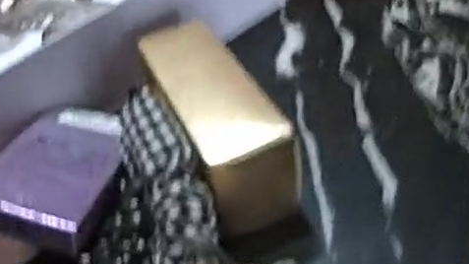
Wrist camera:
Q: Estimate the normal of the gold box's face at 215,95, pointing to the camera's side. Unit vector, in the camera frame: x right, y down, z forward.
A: [-0.14, -0.74, -0.65]
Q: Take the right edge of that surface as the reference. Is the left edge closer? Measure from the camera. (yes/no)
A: no
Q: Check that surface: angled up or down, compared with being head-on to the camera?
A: up
